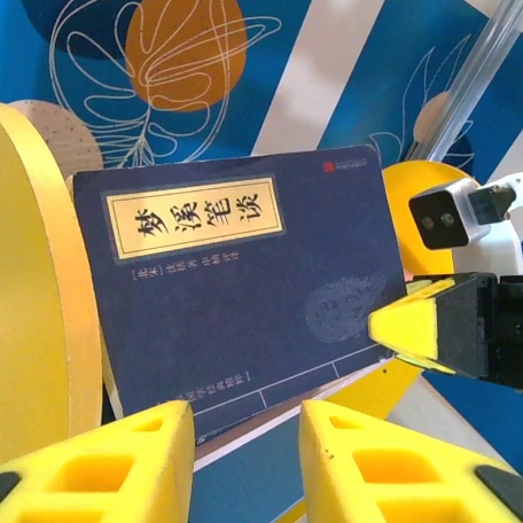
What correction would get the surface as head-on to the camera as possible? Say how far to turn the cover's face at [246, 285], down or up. turn it down by 5°
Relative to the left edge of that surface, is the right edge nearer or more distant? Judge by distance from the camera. more distant
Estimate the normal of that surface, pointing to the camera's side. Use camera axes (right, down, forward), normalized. (0.47, -0.12, -0.87)
